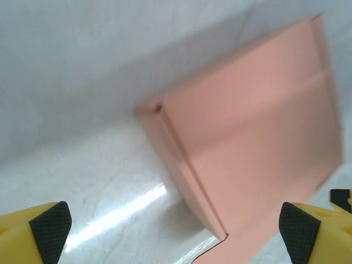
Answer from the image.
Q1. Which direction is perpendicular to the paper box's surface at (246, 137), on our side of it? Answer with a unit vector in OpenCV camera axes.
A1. (0.42, 0.12, -0.90)

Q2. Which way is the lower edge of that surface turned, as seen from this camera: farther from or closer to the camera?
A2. Farther.

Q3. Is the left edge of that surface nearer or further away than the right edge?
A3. Nearer.

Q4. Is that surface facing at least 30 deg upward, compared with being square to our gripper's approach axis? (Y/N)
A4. N

